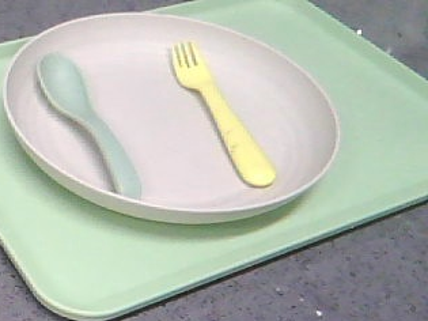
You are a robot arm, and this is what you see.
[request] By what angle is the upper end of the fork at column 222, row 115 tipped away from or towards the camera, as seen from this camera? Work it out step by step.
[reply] Ends: upper column 177, row 43; lower column 266, row 186
Axis, lower to upper (right, down, forward): [-0.36, -0.62, 0.69]
Result: Away from the camera by 47 deg.
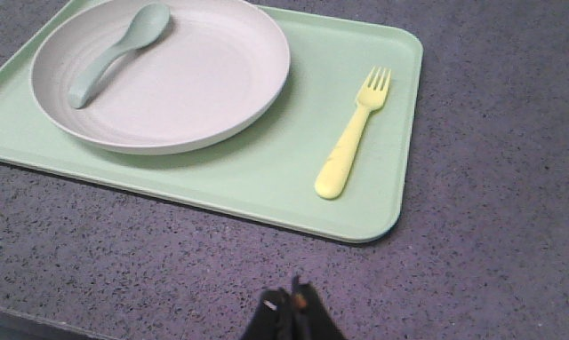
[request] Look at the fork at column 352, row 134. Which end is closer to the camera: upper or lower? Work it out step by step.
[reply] Ends: lower column 323, row 197; upper column 384, row 67
Axis, upper to lower (right, down, forward): [-0.38, 0.67, -0.63]
Result: The lower end.
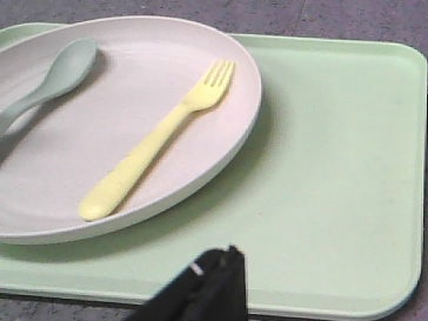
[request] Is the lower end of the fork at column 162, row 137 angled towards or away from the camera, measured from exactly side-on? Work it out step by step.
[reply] Ends: lower column 83, row 217; upper column 233, row 63
Axis, upper to lower (right, down, forward): [-0.50, 0.64, -0.59]
Result: Towards the camera.
